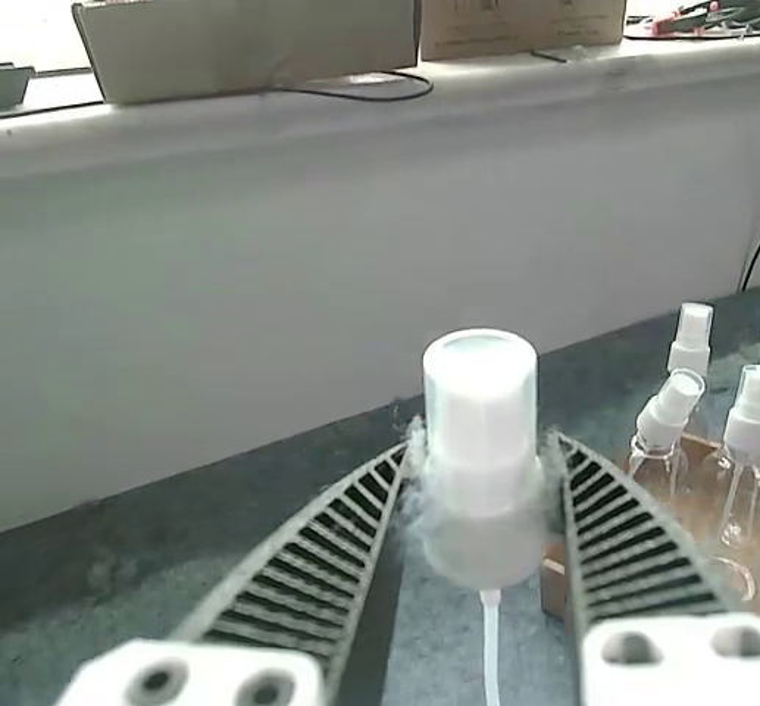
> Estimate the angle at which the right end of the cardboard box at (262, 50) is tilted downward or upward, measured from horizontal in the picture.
5 deg upward
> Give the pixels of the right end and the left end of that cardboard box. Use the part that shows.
(421, 37) and (87, 66)
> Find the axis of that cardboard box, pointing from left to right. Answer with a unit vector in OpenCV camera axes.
(0.96, -0.22, 0.16)
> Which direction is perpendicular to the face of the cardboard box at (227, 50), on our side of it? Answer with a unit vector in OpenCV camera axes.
(0.26, 0.63, -0.73)
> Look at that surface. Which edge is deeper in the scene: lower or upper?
the lower edge
